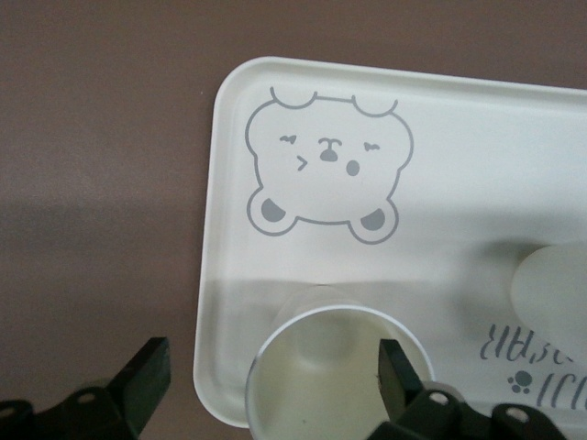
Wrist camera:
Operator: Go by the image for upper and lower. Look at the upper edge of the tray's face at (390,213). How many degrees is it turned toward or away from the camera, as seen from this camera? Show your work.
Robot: Normal (right, down, forward): x=0.03, y=0.04, z=-1.00
Result: Toward the camera by 1°
